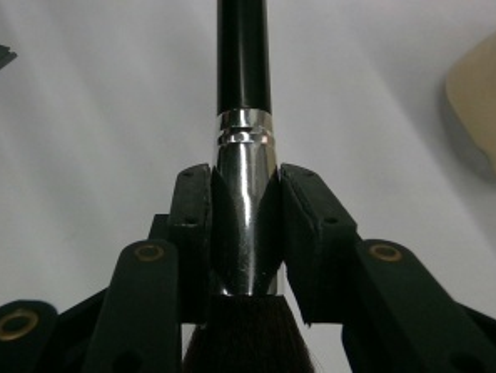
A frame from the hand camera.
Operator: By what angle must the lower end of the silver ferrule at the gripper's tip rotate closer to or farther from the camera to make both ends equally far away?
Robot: Turn it 7° farther from the camera
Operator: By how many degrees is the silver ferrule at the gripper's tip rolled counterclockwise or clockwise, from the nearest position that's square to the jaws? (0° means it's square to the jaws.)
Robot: 0°
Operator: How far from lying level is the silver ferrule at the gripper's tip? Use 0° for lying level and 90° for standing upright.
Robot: 3°
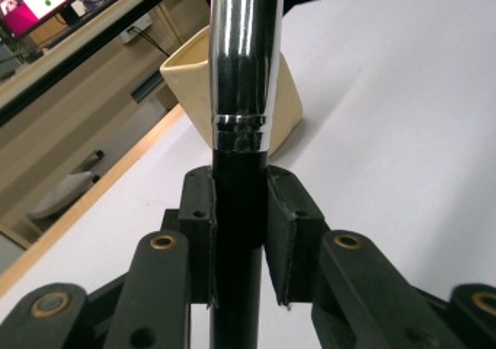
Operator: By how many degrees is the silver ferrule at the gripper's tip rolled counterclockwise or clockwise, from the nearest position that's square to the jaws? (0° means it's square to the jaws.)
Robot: 1° CW
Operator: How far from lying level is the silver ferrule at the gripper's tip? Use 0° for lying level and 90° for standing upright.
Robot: 50°
